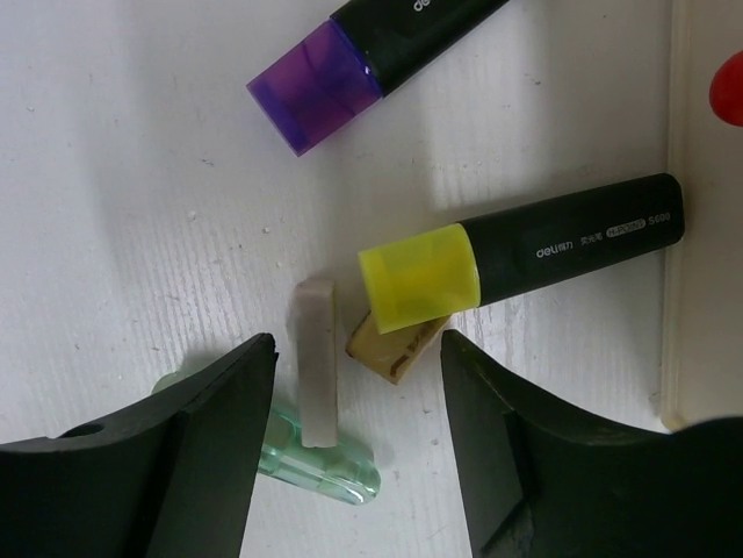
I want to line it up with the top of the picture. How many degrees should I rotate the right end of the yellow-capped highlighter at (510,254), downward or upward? Turn it 17° downward
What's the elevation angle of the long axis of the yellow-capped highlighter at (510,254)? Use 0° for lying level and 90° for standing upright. 9°
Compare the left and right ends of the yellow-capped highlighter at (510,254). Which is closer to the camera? The left end
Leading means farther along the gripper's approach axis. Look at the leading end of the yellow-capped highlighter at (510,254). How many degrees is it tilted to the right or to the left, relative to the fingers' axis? 74° to the right
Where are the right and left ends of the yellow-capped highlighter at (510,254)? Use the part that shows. (685,202) and (365,297)
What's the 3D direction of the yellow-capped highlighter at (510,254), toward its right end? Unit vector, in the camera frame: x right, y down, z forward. [0.95, -0.28, 0.10]
